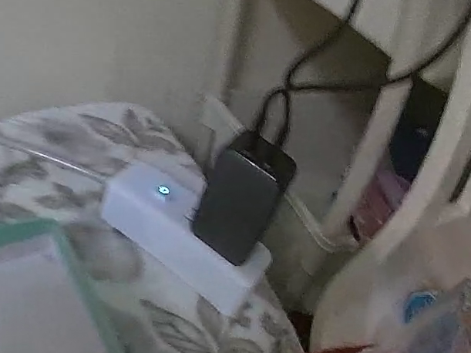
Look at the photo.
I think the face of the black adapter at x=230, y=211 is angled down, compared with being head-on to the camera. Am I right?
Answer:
Yes.
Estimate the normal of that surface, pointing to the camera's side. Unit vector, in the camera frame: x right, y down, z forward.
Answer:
(-0.33, 0.40, -0.85)
